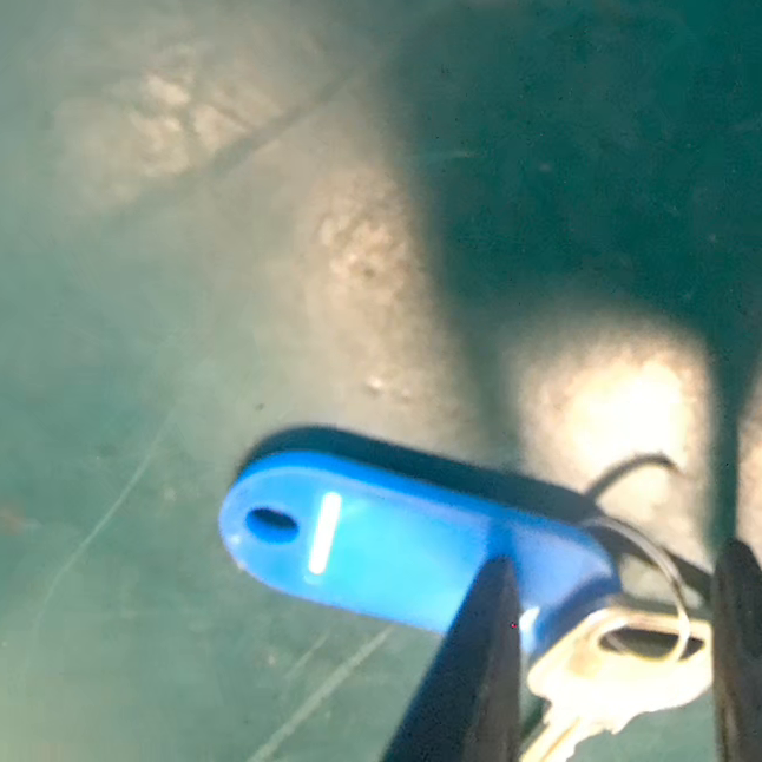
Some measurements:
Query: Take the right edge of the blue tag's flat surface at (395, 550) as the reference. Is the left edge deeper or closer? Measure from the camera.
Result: Deeper.
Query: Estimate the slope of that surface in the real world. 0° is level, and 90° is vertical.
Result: 2°.
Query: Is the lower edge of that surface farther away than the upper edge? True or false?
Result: True.
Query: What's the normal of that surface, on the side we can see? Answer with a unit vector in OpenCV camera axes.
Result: (-0.27, 0.61, -0.75)
